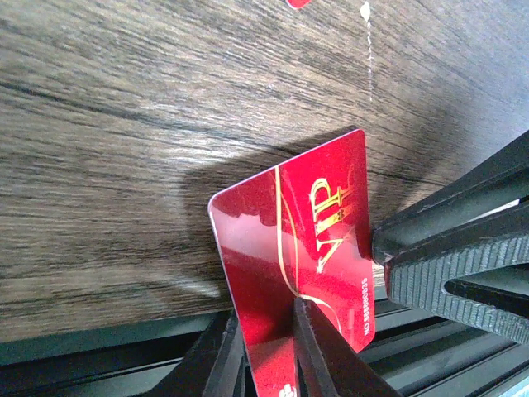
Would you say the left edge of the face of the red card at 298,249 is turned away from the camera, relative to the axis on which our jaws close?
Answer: No
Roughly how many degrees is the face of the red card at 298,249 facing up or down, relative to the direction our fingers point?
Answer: 10° up
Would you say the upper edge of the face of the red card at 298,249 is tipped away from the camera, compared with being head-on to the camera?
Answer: No
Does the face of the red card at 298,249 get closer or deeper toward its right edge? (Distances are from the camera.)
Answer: Deeper
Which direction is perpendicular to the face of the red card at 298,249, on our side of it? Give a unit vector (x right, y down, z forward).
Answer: (0.58, 0.19, -0.79)
